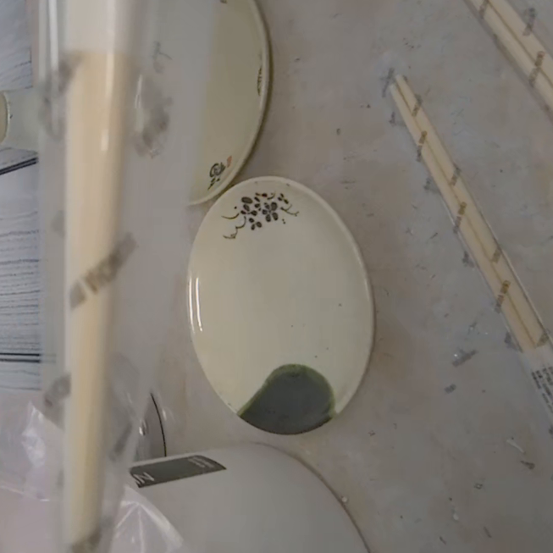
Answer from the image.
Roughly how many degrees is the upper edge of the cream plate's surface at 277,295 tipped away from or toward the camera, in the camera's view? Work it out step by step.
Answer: Normal (right, down, forward): x=-0.65, y=0.07, z=-0.76
Result: 6° toward the camera
